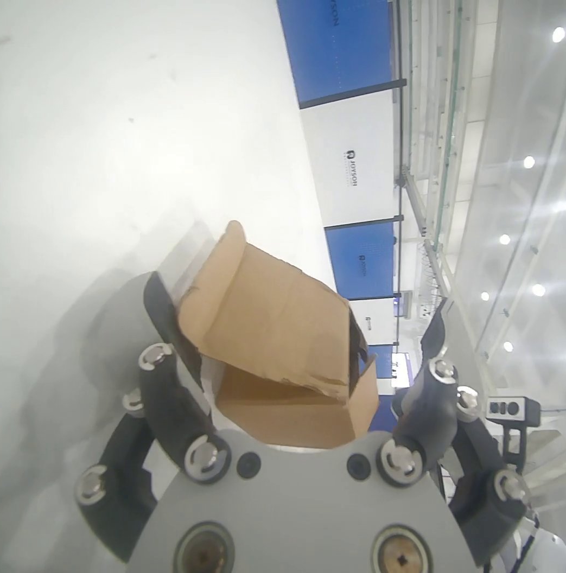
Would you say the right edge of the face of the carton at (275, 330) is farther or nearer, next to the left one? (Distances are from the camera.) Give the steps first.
Normal (right, down, forward): x=0.39, y=-0.57, z=-0.72
Result: farther

